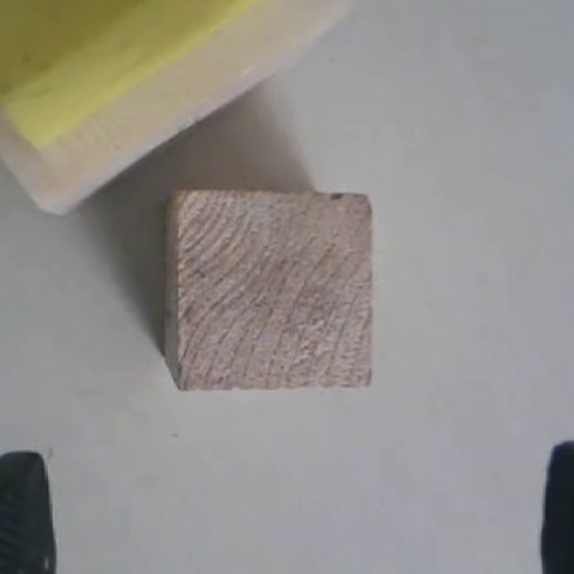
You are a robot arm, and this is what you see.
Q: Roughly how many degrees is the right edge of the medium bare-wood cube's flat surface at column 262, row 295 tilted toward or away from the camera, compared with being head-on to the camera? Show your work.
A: Normal (right, down, forward): x=0.22, y=0.05, z=-0.98
Result: 11 degrees away from the camera
